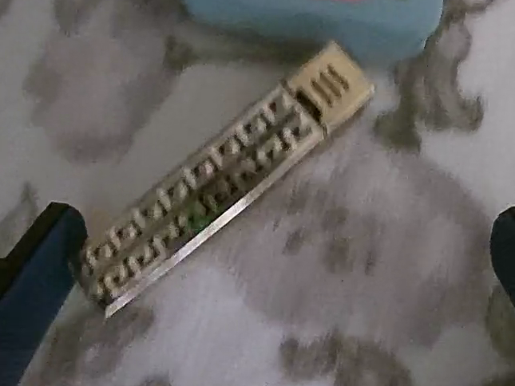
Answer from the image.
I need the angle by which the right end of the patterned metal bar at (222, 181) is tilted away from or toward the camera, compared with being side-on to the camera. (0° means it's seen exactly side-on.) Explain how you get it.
Ends: right (357, 64); left (85, 293)
Axis, left to right (right, down, forward): (0.76, -0.66, 0.00)
Result: toward by 3°
